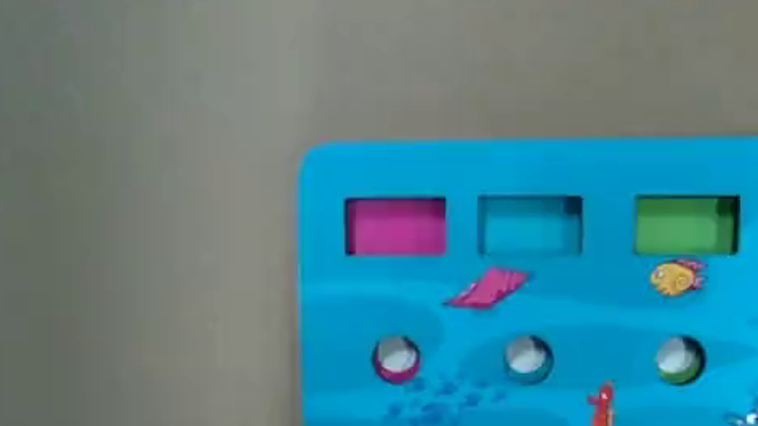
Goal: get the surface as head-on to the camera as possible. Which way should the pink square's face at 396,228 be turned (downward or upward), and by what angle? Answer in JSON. {"turn": "down", "degrees": 6}
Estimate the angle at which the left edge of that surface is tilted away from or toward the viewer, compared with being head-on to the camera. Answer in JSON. {"direction": "away", "degrees": 7}
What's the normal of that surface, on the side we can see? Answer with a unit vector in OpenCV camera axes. [-0.15, -0.12, -0.98]
